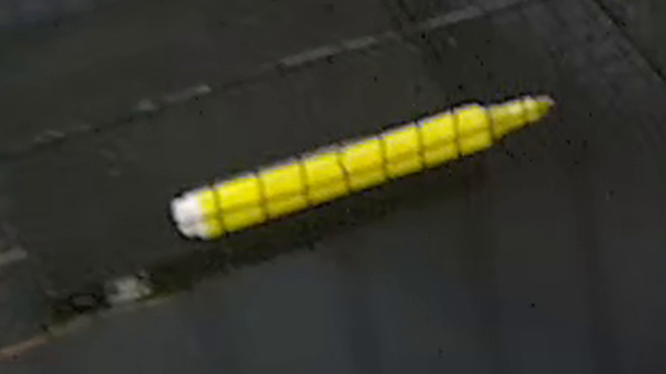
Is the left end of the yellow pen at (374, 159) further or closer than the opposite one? Closer.
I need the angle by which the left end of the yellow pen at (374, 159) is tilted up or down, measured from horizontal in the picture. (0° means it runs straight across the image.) Down by 18°.
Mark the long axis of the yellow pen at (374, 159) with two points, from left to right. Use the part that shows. (173, 223) and (552, 102)
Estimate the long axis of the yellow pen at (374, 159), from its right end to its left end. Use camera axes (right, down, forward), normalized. [-0.93, 0.29, -0.23]
